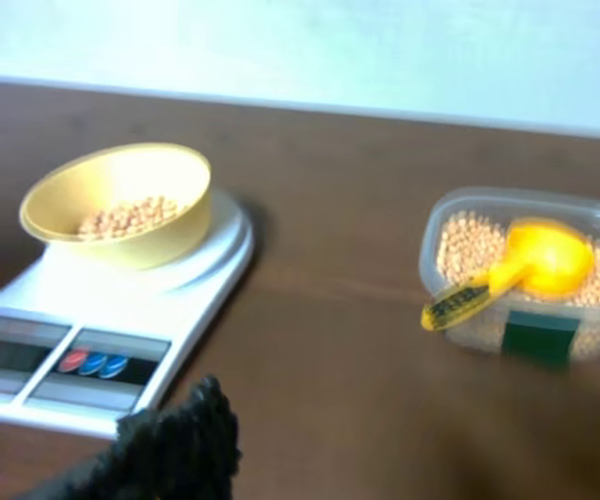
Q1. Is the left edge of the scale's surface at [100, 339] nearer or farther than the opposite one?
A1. farther

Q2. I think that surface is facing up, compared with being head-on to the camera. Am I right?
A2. yes

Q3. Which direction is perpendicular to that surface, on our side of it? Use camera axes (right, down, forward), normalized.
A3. (-0.18, -0.67, -0.72)

